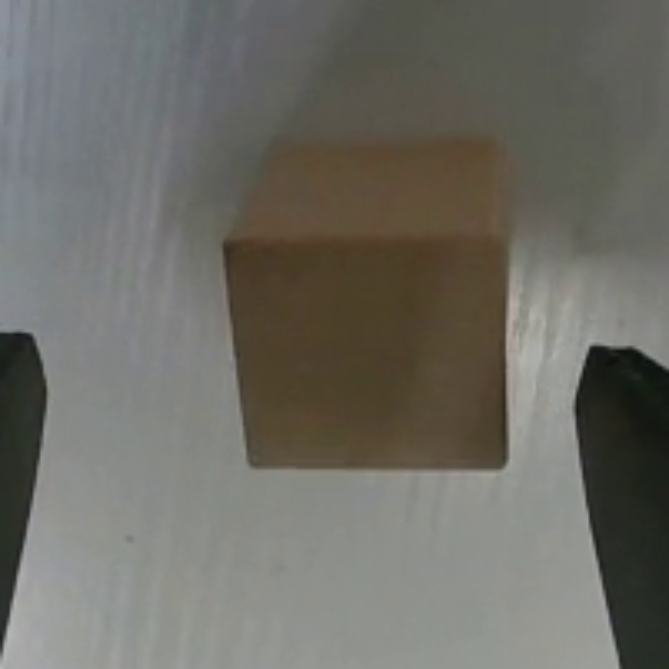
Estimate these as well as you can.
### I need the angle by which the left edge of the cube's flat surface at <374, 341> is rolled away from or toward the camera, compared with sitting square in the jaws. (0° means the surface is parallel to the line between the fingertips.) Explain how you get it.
Normal (right, down, forward): x=-0.11, y=0.49, z=-0.86
Line between the fingertips: x=1.00, y=-0.01, z=0.02
Result: Away by 7°.

